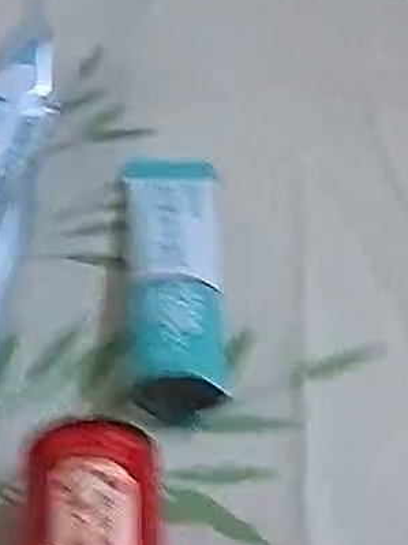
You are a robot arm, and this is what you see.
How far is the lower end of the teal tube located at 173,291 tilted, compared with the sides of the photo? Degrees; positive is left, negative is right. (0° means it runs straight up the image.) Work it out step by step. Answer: Ends: lower 177,424; upper 167,157
Result: -2
